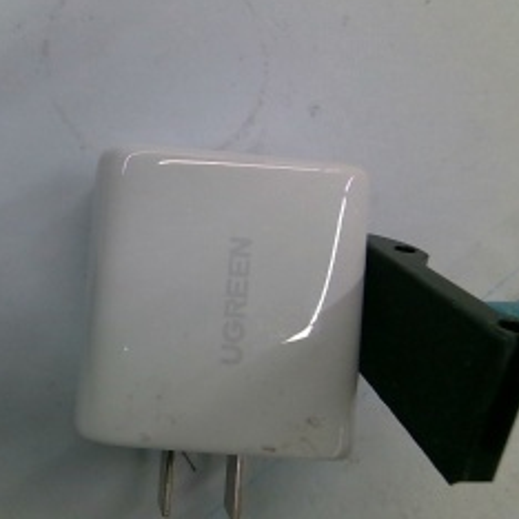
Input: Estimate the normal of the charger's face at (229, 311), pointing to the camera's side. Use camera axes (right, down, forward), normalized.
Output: (0.32, -0.03, -0.95)
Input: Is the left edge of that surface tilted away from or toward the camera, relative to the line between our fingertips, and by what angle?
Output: toward by 1 degree
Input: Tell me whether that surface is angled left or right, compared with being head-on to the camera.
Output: right
